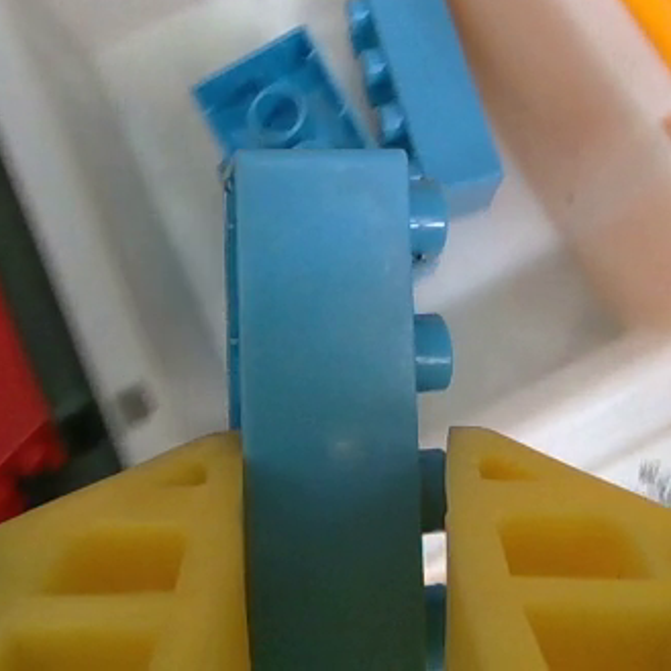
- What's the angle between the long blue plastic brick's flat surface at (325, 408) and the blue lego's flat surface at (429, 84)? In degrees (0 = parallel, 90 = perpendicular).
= 10 degrees
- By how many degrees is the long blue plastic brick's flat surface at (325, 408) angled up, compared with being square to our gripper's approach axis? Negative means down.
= 33
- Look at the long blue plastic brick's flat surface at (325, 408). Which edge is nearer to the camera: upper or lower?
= upper
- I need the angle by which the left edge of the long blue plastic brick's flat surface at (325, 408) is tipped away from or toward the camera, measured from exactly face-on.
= 1 degree toward
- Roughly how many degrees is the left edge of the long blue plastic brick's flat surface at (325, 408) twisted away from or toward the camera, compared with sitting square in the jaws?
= 2 degrees toward
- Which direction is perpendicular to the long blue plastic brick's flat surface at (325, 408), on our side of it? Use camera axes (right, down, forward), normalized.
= [0.03, 0.07, -1.00]
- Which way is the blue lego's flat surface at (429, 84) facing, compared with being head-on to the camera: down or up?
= up
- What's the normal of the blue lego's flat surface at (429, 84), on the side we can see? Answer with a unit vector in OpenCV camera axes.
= [-0.02, -0.10, -0.99]
